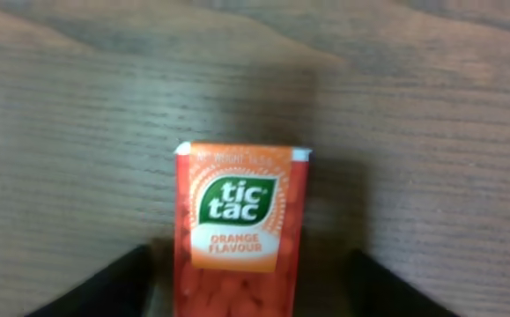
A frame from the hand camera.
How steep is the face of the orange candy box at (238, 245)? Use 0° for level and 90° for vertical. 3 degrees
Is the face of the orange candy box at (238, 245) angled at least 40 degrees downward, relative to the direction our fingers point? No
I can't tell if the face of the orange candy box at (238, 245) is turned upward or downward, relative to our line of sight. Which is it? Downward
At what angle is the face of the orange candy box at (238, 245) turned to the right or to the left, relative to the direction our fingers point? To the right by 3 degrees
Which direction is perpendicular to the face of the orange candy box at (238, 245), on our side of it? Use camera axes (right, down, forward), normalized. x=0.02, y=0.14, z=-0.99
